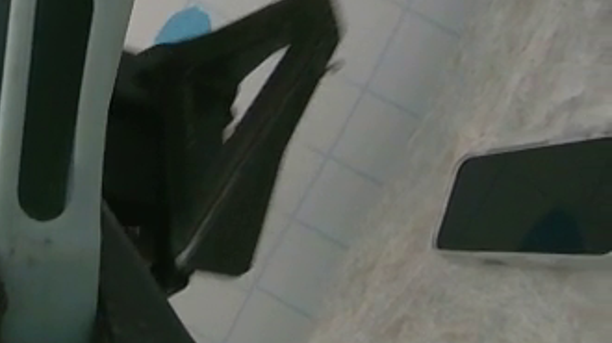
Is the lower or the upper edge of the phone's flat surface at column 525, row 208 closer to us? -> lower
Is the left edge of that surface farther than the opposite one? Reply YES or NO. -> YES
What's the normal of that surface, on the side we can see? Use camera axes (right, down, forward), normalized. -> (-0.82, -0.44, -0.37)
